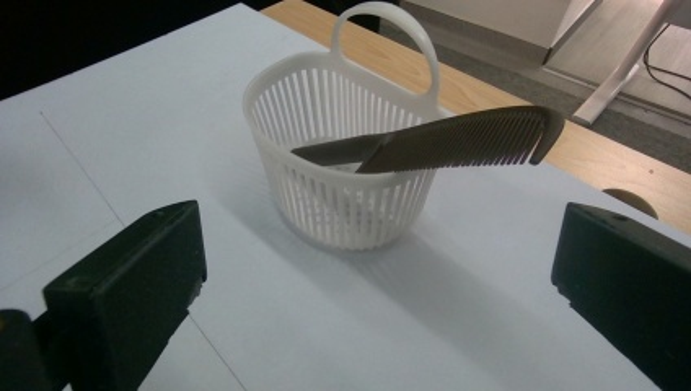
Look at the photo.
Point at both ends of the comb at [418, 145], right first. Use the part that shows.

[563, 132] and [293, 158]

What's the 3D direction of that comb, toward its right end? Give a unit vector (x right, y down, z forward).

[0.63, 0.03, -0.78]

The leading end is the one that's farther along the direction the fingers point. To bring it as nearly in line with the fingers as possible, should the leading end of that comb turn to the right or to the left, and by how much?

Turn it right by 40 deg.

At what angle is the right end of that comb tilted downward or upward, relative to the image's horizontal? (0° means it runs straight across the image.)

Up by 5 deg.

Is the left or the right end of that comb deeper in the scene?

Left.

